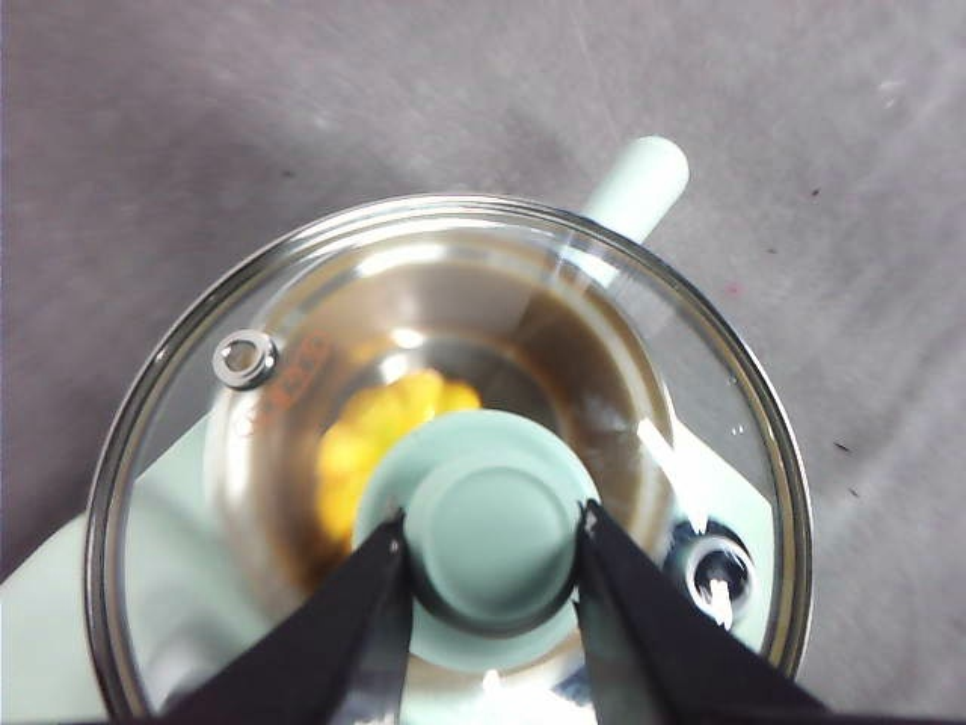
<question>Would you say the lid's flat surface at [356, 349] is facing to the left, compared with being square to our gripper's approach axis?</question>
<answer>Nope.</answer>
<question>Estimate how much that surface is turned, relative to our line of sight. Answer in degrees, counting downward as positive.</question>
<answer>-6</answer>
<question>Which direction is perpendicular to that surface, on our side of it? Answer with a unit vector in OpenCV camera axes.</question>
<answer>(0.12, -0.08, -0.99)</answer>
